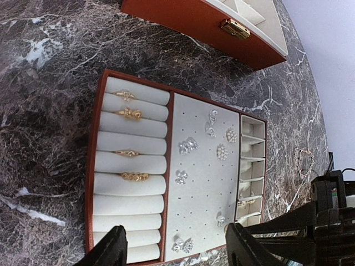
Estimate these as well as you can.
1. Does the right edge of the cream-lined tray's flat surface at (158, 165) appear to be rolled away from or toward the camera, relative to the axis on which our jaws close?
Away from the camera
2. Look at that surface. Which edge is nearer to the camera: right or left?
The left edge
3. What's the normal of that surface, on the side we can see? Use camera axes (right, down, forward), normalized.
[0.54, -0.10, -0.84]
